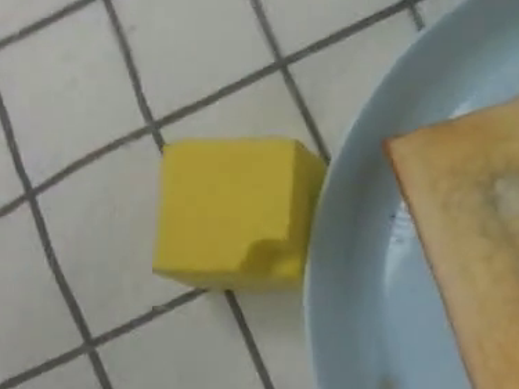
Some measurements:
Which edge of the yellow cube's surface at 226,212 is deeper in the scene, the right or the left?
Left.

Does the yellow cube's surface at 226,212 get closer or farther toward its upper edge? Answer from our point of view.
Farther.

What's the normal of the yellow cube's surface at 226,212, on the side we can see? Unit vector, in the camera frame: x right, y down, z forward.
(-0.33, -0.17, -0.93)

